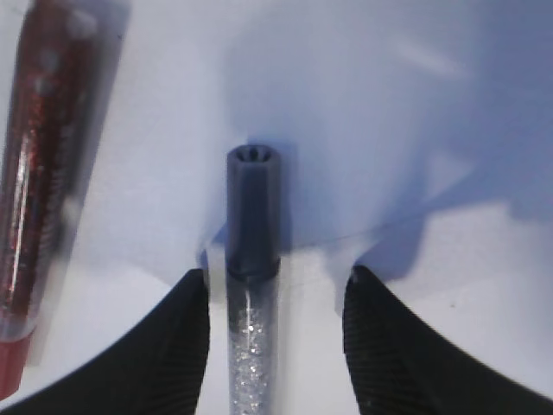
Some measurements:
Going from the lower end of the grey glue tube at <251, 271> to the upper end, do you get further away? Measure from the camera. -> no
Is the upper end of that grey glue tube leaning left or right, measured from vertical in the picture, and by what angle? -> 0°
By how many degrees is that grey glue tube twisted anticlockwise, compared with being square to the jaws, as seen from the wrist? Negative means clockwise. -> -1
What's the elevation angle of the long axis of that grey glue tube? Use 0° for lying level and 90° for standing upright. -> 1°
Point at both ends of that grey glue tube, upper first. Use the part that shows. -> <251, 145> and <252, 414>
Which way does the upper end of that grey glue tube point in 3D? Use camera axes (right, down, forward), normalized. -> (0.02, -0.83, -0.55)
